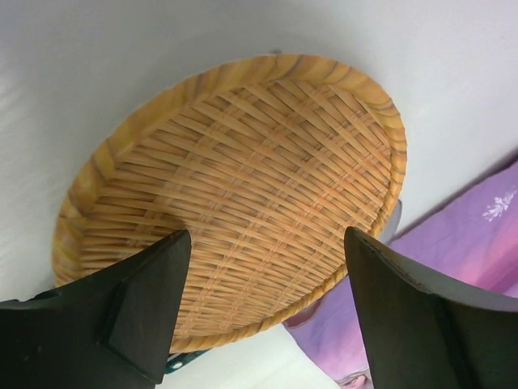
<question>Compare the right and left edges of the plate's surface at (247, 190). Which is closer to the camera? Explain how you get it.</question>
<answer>Normal (right, down, forward): (0.40, 0.55, -0.73)
Result: Left.</answer>
